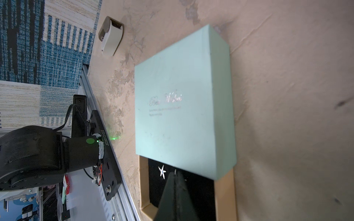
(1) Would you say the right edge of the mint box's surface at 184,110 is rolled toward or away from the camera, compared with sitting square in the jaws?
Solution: Toward
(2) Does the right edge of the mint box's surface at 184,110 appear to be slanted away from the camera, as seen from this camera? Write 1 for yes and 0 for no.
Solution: 0
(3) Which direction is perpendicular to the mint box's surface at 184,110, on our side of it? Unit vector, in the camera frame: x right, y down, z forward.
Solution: x=-0.64, y=-0.05, z=-0.77
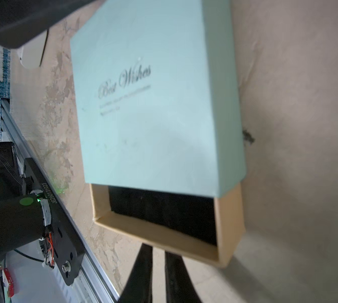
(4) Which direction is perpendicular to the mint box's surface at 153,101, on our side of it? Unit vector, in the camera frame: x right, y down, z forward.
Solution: x=-0.56, y=0.09, z=-0.83
